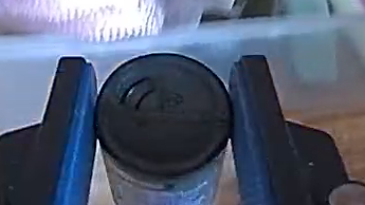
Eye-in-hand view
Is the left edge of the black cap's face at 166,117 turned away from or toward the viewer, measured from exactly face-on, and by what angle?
Toward by 4°
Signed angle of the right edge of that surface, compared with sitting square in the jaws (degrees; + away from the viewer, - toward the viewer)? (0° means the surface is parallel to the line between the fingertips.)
3
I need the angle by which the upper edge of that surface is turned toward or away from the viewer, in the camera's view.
Away by 18°
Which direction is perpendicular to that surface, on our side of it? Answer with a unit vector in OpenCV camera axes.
x=0.08, y=-0.33, z=-0.94
